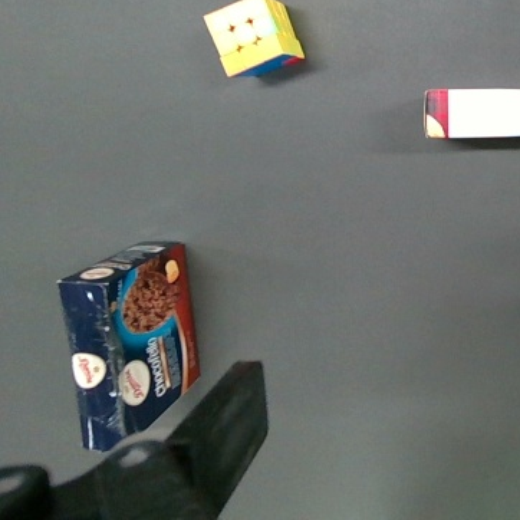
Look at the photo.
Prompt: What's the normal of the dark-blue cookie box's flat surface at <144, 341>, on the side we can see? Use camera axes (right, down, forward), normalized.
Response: x=0.88, y=0.04, z=-0.48

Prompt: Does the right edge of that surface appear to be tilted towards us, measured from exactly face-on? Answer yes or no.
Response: No.

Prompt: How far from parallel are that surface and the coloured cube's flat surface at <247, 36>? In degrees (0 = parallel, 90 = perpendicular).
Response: 85°.

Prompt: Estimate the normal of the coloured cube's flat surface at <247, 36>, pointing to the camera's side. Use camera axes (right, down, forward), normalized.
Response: x=-0.40, y=0.30, z=-0.87

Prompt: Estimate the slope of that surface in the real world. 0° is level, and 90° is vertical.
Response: 2°.

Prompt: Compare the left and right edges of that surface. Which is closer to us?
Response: The right edge.

